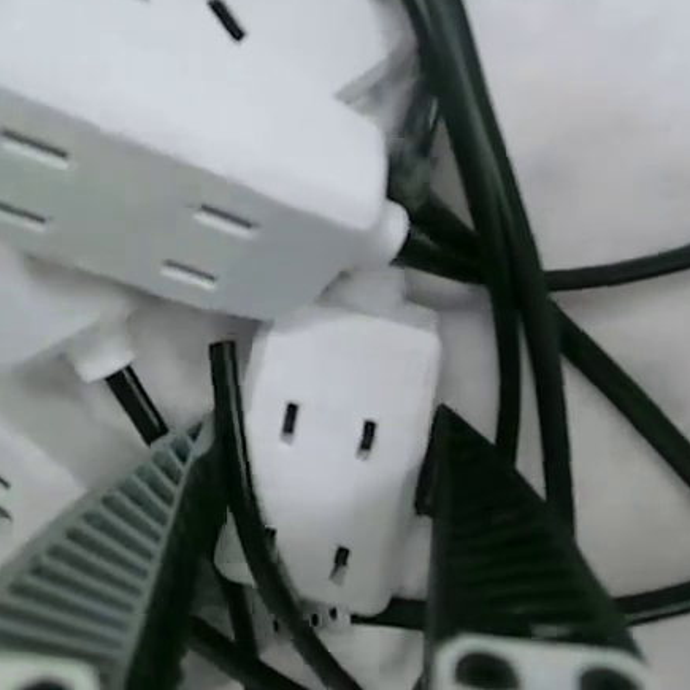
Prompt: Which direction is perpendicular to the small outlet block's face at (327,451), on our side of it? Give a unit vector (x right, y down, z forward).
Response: [-0.01, 0.37, -0.93]

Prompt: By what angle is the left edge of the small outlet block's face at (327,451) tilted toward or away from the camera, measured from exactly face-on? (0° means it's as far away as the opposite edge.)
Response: 3° away

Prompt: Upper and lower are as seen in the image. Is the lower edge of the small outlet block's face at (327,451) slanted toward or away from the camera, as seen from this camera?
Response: away

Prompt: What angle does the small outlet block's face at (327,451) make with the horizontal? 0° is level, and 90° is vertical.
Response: 3°

